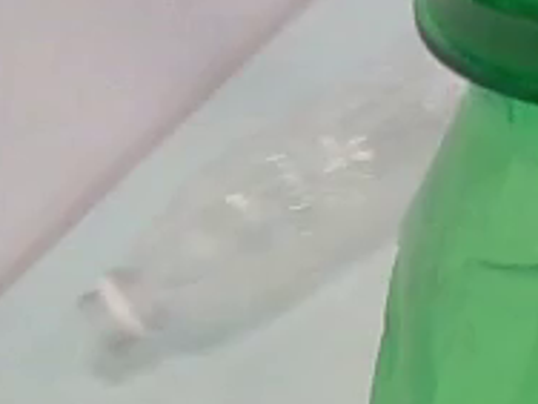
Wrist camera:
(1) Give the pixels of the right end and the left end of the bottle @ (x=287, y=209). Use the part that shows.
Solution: (x=455, y=76) and (x=110, y=351)
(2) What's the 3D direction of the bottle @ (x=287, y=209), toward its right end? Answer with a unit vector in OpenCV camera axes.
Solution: x=0.76, y=-0.63, z=-0.16
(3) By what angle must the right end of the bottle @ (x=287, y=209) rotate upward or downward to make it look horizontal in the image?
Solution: Turn it 39° downward.
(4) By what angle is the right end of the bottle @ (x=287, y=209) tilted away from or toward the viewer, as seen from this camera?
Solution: 9° toward the viewer.
